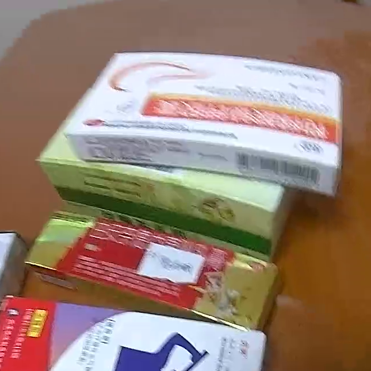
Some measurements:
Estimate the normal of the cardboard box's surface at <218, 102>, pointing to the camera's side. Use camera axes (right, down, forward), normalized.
x=-0.11, y=-0.66, z=-0.75
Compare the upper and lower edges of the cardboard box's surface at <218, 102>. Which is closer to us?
Lower
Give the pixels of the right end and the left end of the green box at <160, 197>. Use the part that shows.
<283, 231> and <35, 175>
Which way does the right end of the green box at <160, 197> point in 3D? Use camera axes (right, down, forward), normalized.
x=0.92, y=0.21, z=-0.32
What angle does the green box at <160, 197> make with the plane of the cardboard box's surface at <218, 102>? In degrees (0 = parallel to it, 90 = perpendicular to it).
0°
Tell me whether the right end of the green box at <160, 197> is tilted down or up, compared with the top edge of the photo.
Down
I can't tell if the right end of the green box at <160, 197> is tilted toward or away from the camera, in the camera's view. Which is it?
Toward
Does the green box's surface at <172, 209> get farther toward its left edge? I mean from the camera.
Yes
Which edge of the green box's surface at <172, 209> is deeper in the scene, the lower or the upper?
Lower
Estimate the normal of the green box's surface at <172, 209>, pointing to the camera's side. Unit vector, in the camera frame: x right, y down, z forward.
x=-0.38, y=0.69, z=-0.62
